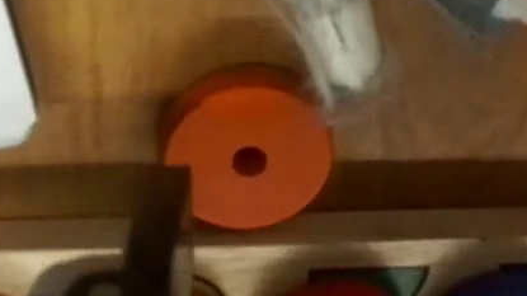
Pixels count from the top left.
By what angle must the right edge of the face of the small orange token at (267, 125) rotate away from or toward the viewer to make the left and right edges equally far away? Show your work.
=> Normal (right, down, forward): (0.12, 0.52, -0.85)
Result: turn it 8° toward the viewer
